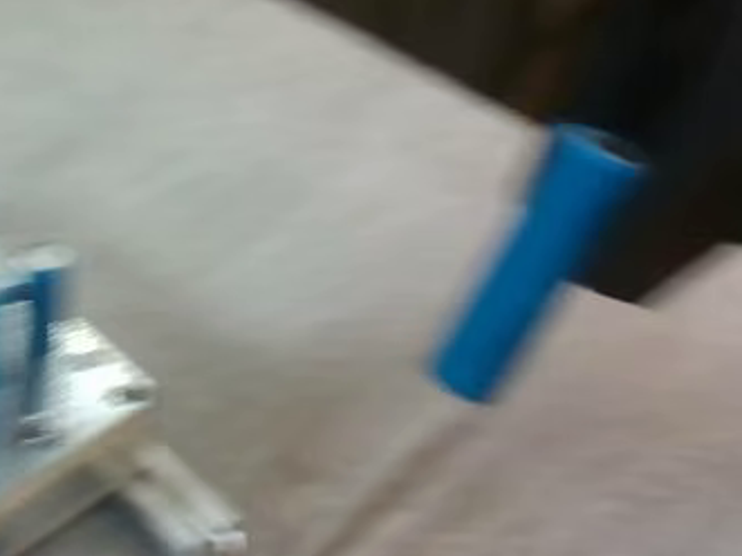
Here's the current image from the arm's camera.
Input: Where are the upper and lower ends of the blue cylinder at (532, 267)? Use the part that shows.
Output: (613, 136) and (454, 391)
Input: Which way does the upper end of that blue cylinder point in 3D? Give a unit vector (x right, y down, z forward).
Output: x=0.39, y=-0.76, z=-0.51
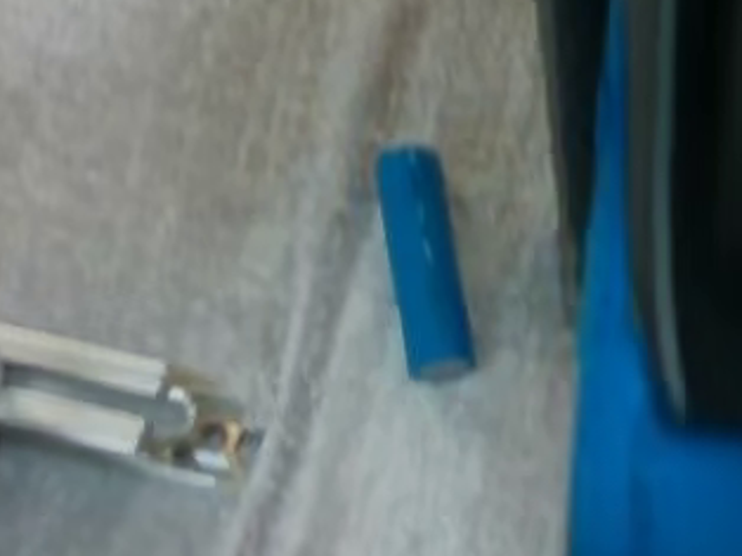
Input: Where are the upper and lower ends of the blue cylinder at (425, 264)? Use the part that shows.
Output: (404, 146) and (445, 379)
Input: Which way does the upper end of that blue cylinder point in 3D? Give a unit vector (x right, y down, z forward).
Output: x=-0.13, y=-0.90, z=0.42
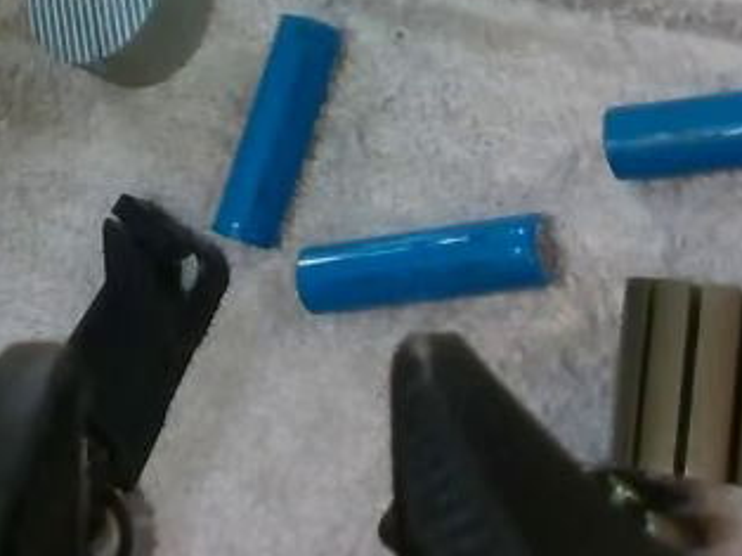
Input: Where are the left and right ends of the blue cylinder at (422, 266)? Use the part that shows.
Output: (297, 286) and (550, 246)
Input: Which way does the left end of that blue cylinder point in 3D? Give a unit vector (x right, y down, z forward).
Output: x=-0.91, y=0.16, z=0.39
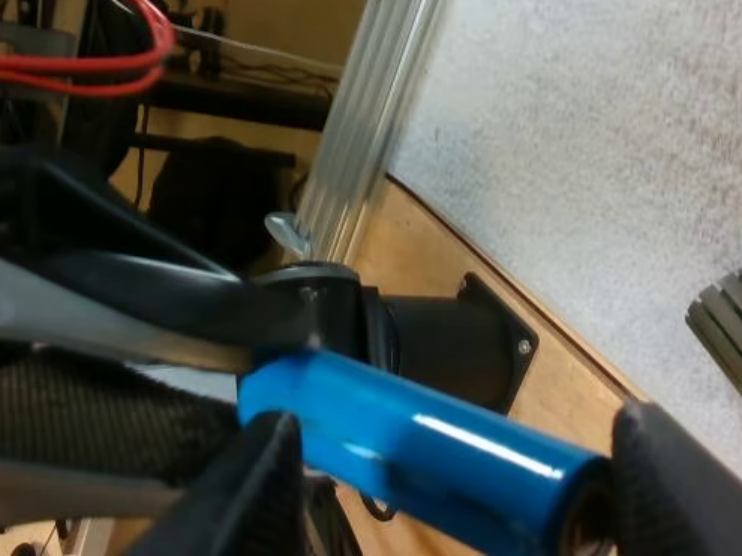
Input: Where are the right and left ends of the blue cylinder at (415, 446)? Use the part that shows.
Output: (591, 533) and (249, 365)
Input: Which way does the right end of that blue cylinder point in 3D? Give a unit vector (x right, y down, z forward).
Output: x=0.65, y=0.20, z=-0.74
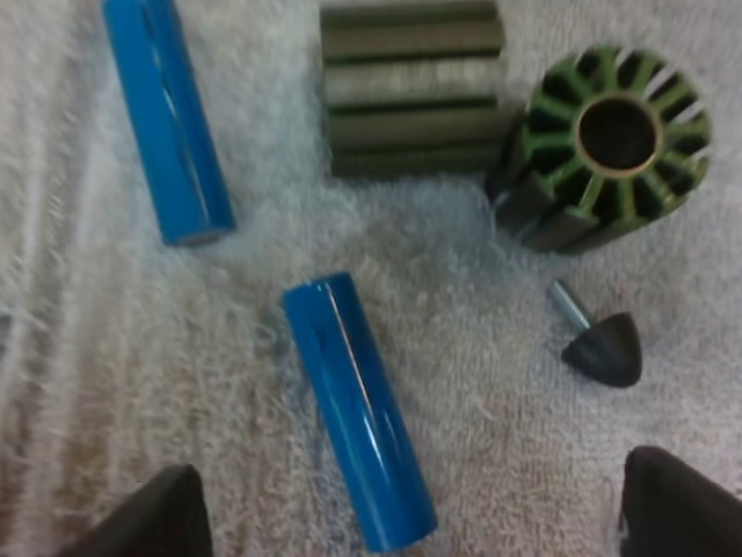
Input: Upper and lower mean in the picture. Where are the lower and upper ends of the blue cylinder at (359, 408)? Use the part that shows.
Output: (406, 545) and (314, 280)
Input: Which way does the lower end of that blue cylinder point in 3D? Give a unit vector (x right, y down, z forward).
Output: x=0.33, y=0.94, z=-0.11
